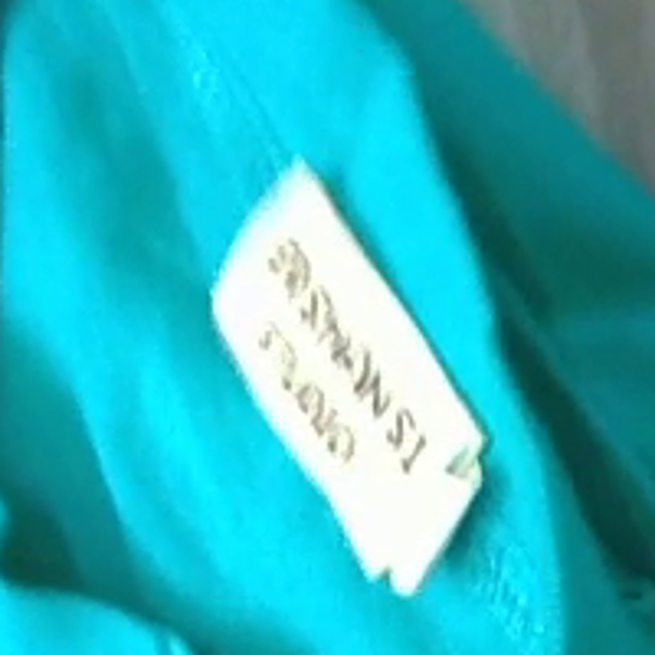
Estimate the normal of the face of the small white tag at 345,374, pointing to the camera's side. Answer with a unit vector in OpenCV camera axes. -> x=-0.75, y=-0.31, z=-0.58
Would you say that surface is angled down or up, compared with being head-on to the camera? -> Up
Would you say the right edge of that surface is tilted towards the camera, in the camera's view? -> Yes
